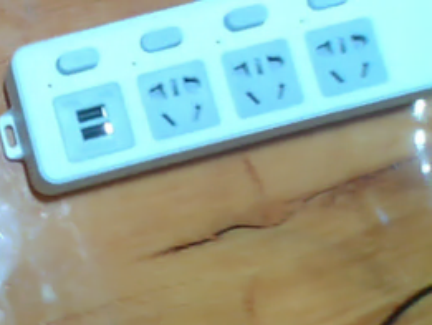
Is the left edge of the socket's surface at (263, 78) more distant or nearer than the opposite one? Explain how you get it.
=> Normal (right, down, forward): x=0.35, y=-0.22, z=-0.91
Result: nearer
